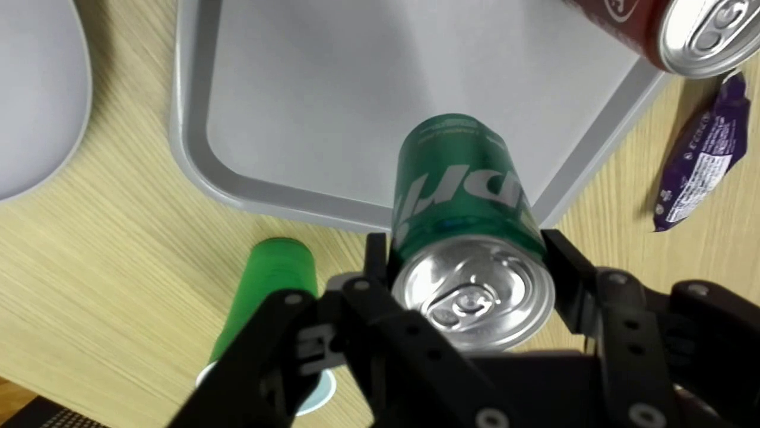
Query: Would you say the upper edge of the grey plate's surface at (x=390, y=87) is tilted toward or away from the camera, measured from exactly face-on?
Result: Toward
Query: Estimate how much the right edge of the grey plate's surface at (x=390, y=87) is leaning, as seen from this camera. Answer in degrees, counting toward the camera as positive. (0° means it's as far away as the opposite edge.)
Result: -7
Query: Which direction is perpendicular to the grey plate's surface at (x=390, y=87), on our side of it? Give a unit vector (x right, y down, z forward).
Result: x=0.09, y=0.64, z=-0.76
